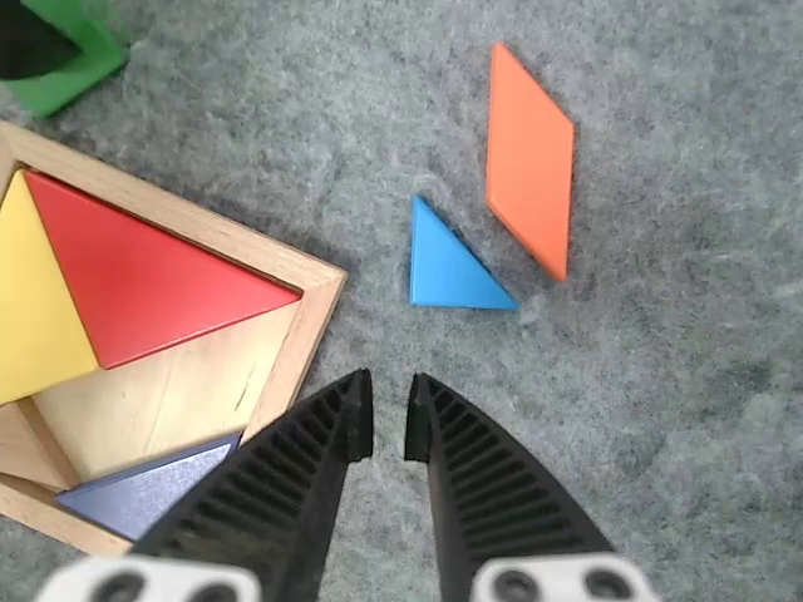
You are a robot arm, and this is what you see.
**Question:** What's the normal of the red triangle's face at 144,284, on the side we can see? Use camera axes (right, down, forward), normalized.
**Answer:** (-0.05, 0.08, -1.00)

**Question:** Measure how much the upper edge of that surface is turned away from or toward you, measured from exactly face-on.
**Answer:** Toward me by 4 degrees.

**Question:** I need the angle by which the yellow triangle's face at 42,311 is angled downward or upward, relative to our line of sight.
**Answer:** Downward by 5 degrees.

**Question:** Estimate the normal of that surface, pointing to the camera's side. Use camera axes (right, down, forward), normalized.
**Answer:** (0.00, 0.06, -1.00)

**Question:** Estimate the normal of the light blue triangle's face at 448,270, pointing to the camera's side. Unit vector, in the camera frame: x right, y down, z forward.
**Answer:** (-0.05, 0.10, -0.99)

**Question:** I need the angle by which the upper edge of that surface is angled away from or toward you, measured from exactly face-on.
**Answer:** Toward me by 3 degrees.

